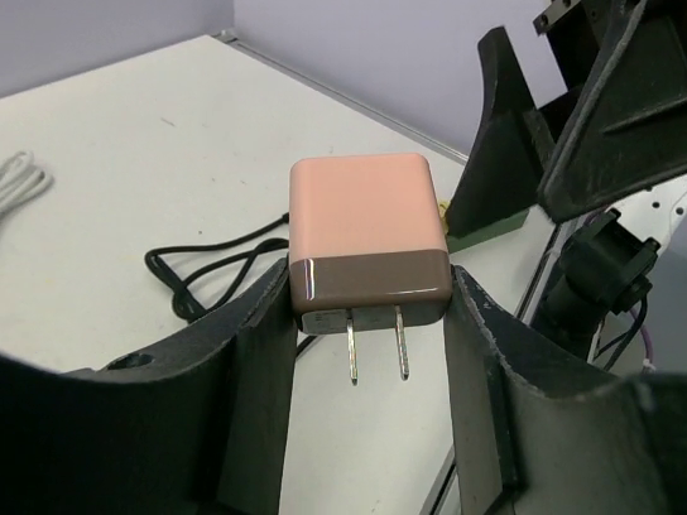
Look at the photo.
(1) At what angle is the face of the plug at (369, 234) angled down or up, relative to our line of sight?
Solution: Up by 25 degrees.
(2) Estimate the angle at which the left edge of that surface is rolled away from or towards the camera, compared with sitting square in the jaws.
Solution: Towards the camera by 3 degrees.
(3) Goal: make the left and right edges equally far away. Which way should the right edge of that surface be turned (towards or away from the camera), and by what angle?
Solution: 0 degrees.
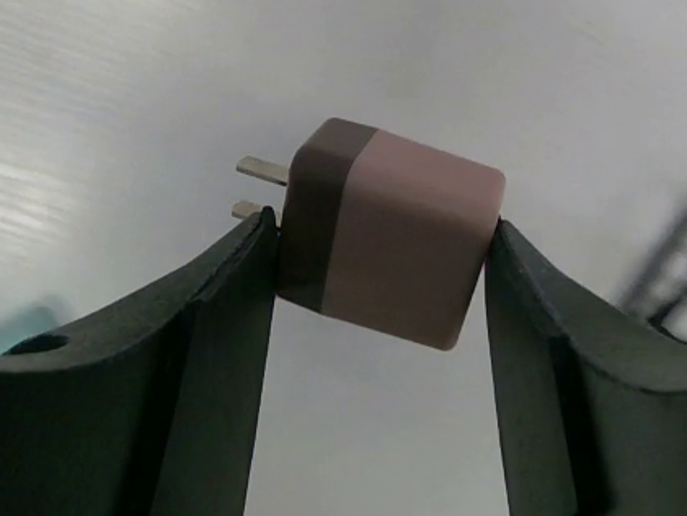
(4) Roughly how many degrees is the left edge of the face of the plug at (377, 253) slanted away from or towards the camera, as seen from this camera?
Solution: Away from the camera by 15 degrees.
